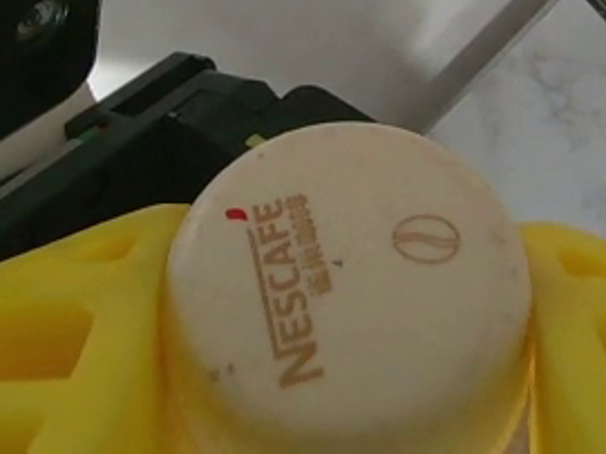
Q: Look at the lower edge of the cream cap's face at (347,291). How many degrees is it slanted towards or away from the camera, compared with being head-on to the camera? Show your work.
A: Normal (right, down, forward): (-0.03, -0.59, -0.81)
Result: 32° towards
